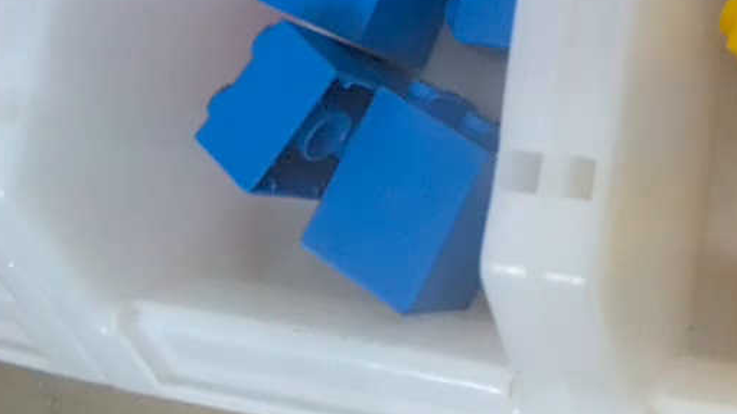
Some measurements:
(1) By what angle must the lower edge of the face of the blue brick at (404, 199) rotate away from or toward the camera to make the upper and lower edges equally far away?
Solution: turn it 4° away from the camera
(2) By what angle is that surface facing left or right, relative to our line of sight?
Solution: 27° left
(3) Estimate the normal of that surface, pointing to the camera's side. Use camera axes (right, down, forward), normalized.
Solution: x=-0.48, y=-0.05, z=-0.88
